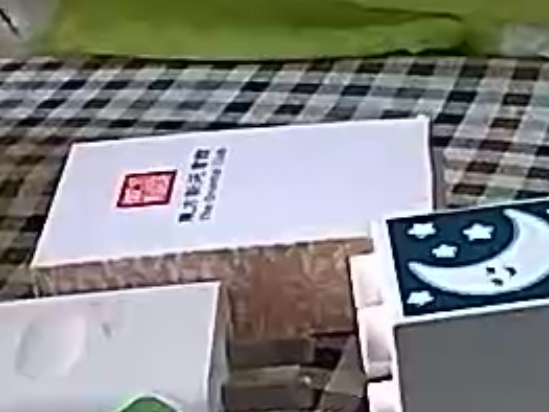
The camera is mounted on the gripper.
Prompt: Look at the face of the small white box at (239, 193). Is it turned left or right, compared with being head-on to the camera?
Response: left

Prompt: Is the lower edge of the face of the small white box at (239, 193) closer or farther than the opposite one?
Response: closer

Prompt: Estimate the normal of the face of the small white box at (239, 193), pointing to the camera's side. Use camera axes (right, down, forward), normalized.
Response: (-0.16, -0.78, -0.60)

